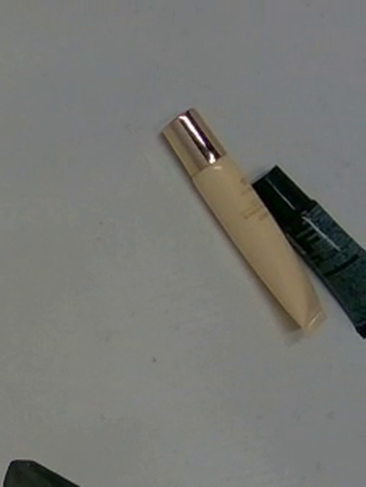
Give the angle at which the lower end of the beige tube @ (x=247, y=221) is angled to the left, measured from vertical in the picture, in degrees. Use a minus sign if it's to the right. -34
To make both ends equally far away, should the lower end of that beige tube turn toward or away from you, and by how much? turn it toward me by 2°
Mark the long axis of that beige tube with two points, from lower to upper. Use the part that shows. (x=319, y=328) and (x=177, y=117)
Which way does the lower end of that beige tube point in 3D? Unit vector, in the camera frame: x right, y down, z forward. x=0.53, y=0.85, z=0.02
